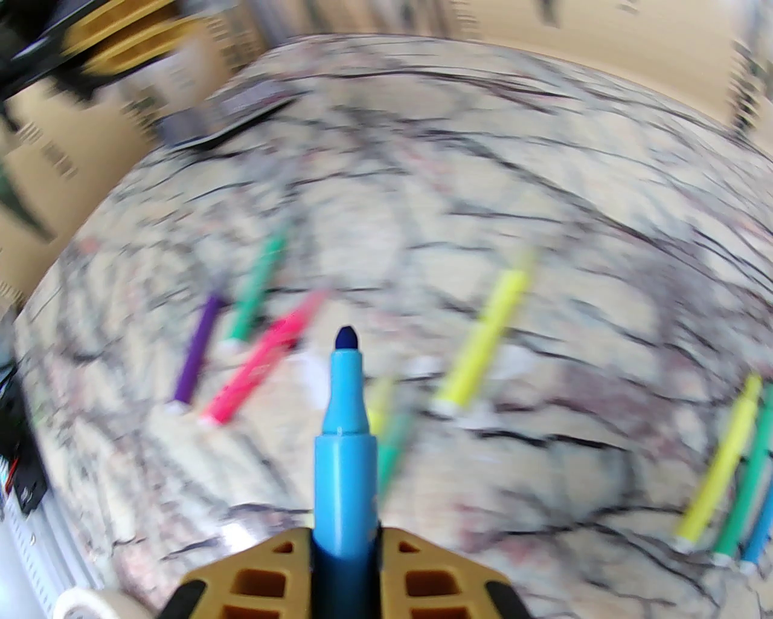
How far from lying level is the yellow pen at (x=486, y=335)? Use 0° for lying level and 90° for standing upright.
1 degree
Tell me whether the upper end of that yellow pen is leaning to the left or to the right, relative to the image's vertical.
Right
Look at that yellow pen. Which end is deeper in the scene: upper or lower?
Upper
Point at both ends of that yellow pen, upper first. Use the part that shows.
(x=525, y=252) and (x=442, y=417)
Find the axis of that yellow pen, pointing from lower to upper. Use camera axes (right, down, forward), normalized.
x=0.51, y=-0.79, z=0.34
